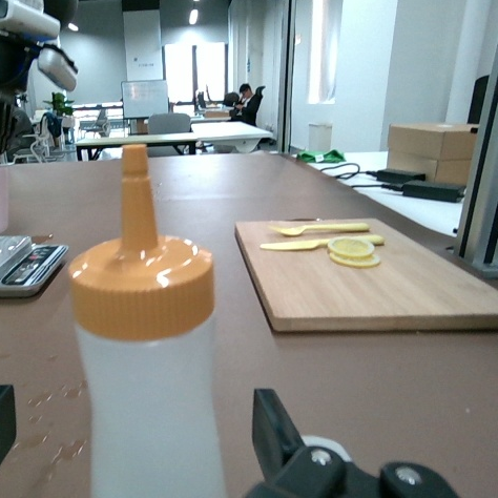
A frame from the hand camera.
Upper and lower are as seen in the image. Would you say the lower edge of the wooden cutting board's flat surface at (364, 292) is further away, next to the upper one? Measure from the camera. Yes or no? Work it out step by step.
Normal (right, down, forward): (0.03, -0.94, -0.35)
Result: no
